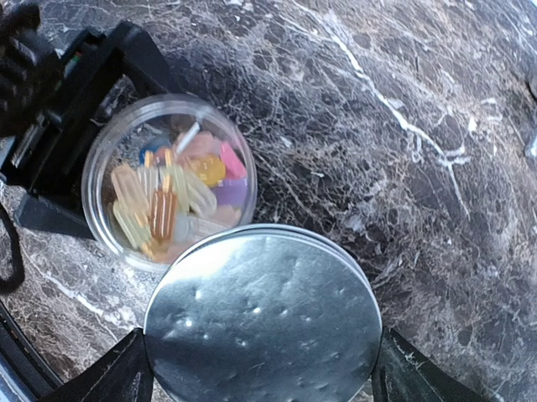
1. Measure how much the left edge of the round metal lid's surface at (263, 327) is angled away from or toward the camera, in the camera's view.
away from the camera by 2°
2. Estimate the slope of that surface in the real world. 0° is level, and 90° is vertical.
7°
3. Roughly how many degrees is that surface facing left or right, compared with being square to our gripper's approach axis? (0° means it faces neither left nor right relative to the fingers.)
left by 2°
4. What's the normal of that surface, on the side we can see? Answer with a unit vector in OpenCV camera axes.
x=-0.01, y=0.00, z=-1.00
